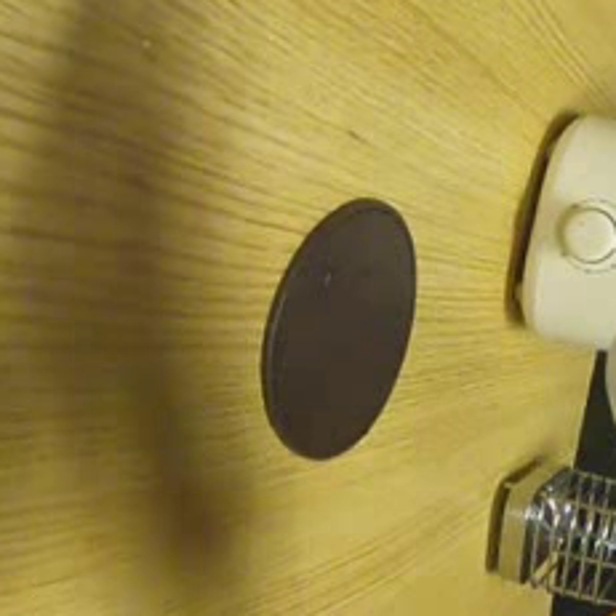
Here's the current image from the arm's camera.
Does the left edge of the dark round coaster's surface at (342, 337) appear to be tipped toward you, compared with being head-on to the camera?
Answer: yes
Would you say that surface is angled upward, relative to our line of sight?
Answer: no
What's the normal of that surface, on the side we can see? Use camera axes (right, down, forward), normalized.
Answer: (0.82, 0.25, -0.52)
